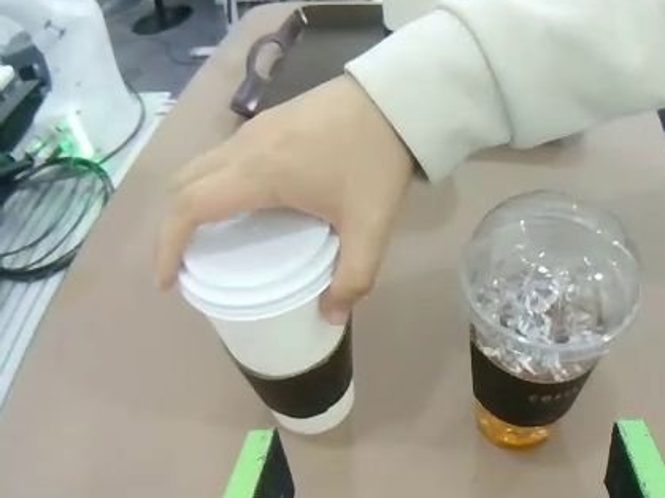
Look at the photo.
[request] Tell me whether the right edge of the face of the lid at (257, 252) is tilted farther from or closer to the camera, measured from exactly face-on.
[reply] closer to the camera
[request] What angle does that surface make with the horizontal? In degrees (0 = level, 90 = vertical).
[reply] 2 degrees
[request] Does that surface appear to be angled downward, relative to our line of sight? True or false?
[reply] false
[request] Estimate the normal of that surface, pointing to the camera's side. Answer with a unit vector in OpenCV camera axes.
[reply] x=-0.11, y=-0.67, z=-0.74
